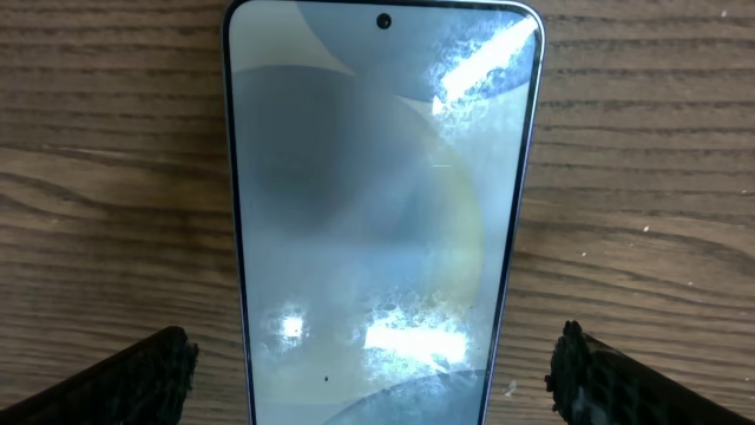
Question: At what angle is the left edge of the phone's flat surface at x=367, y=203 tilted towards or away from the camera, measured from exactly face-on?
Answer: 0°

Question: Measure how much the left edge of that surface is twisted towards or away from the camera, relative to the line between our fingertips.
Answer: 1° towards

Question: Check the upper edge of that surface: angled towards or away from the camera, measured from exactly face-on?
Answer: towards

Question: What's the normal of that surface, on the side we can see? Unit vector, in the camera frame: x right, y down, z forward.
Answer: (0.02, 0.31, -0.95)

